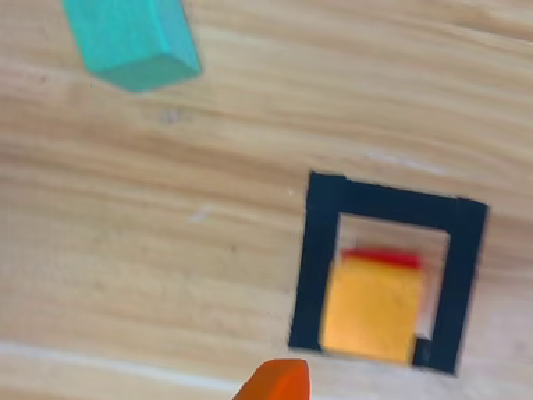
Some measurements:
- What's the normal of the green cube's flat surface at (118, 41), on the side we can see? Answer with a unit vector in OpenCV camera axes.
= (-0.29, -0.04, -0.96)
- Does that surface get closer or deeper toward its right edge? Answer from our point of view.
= closer
